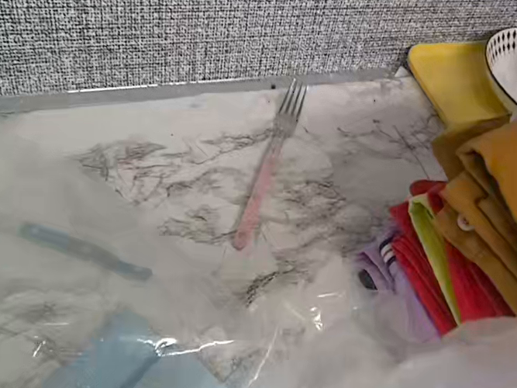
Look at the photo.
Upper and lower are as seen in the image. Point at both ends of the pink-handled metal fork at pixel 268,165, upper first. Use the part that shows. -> 300,80 and 237,249
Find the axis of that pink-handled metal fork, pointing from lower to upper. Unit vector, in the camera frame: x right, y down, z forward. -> (0.29, -0.71, 0.64)
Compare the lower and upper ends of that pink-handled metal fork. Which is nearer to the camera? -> The lower end.
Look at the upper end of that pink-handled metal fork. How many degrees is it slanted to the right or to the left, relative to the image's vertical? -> 21° to the right.
